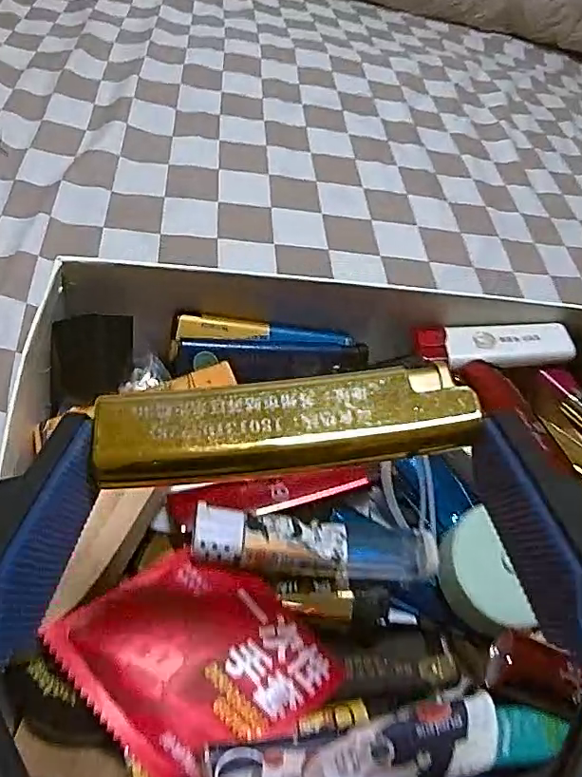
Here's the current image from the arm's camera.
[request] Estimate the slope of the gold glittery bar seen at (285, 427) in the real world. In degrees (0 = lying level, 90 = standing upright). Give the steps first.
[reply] Ends: left (90, 446); right (479, 396)
Axis, right to left (right, down, forward): x=-0.99, y=0.13, z=-0.05
Up: x=0.23, y=-0.51, z=-0.83
Result: 15°
